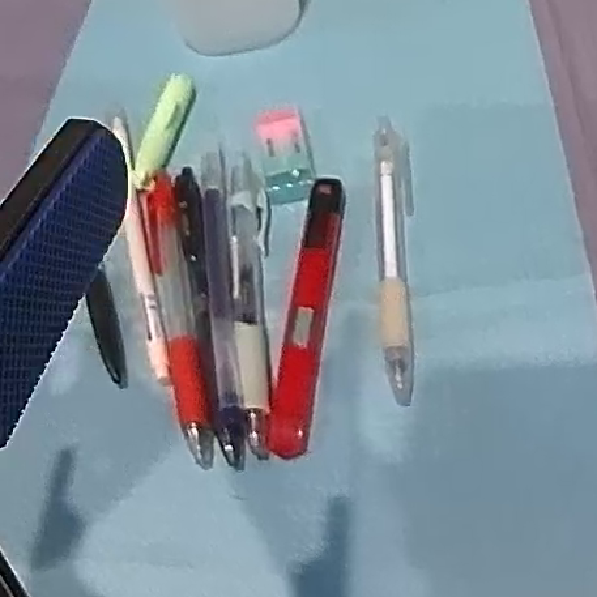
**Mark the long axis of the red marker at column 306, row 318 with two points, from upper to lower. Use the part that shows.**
column 332, row 178 and column 282, row 457

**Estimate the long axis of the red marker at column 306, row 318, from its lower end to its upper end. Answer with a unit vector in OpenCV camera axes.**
[0.18, -0.88, 0.45]

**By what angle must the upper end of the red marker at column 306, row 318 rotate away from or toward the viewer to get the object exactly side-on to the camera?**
Turn it toward the viewer by 26 degrees.

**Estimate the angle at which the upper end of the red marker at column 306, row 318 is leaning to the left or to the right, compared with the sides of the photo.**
To the right by 10 degrees.

